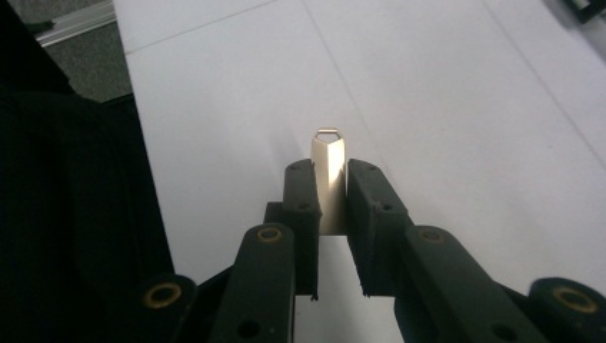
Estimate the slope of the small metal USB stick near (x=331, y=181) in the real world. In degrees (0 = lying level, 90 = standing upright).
21°.
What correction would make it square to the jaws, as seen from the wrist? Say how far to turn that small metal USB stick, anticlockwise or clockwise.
Turn it clockwise by 3°.
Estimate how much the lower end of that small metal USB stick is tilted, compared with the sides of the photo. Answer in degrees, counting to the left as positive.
-2
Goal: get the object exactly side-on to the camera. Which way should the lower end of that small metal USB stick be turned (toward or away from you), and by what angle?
Turn it toward me by 6°.
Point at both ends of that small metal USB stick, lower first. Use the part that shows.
(x=333, y=235) and (x=328, y=127)
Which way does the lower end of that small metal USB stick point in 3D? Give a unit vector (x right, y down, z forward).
(0.05, 1.00, 0.07)
